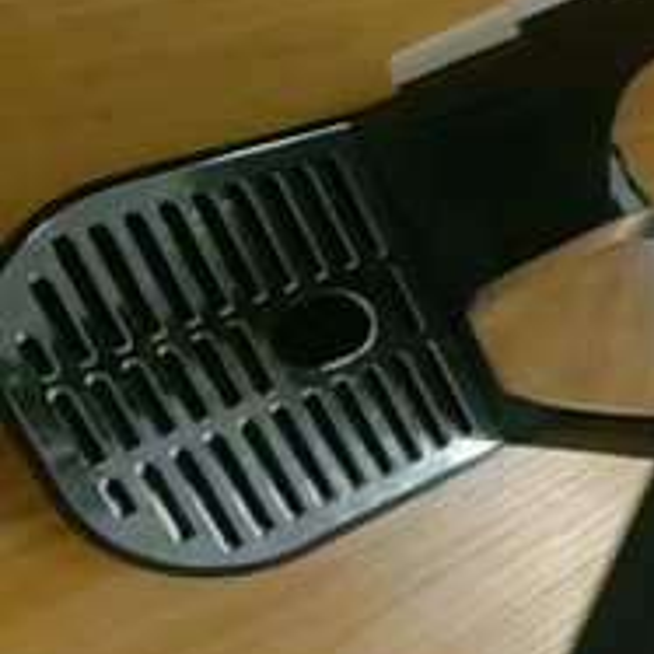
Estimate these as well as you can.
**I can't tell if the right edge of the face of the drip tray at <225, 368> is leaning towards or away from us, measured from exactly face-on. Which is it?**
Away.

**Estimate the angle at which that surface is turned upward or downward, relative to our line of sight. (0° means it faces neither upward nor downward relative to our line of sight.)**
2 deg down.

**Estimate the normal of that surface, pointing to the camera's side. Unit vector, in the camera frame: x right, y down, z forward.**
[0.26, 0.01, -0.97]

